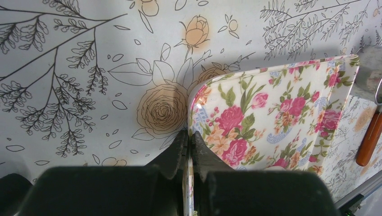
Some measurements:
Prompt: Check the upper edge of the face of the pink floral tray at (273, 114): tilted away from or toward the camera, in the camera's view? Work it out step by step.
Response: Normal (right, down, forward): [0.47, 0.36, -0.81]
Result: Toward

